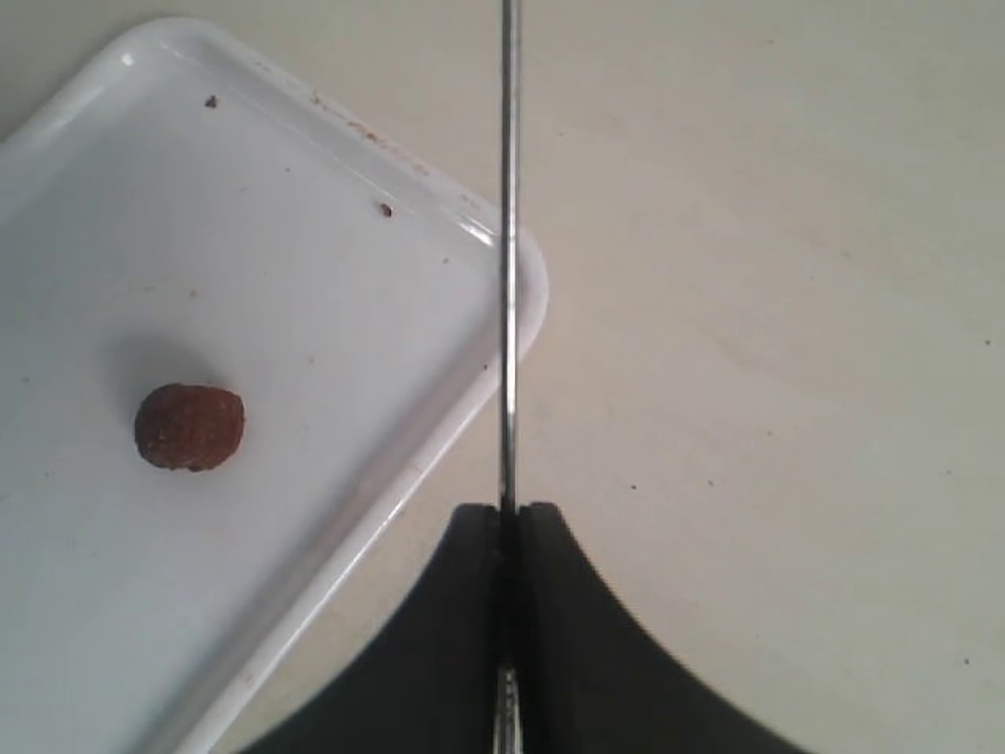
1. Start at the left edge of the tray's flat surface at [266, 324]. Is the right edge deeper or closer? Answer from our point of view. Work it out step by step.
Normal (right, down, forward): (-0.11, -0.29, -0.95)
Result: Closer.
